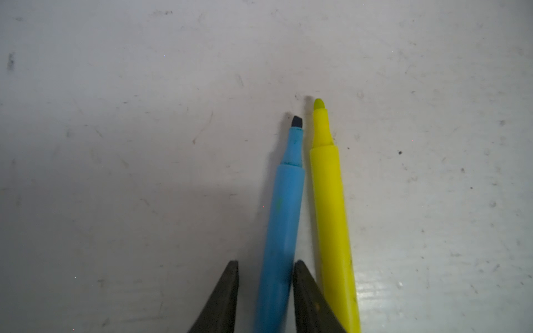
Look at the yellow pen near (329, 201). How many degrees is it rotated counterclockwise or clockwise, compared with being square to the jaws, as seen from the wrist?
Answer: 6 deg counterclockwise
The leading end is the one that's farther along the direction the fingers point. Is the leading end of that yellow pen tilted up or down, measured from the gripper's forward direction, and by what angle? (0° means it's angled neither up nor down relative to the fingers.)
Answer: 56 deg up
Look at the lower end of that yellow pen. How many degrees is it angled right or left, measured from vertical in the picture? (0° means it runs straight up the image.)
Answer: 7 deg right
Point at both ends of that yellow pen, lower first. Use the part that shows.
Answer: (344, 332) and (317, 98)
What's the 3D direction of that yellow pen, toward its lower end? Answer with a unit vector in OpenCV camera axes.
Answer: [0.09, 0.99, -0.10]
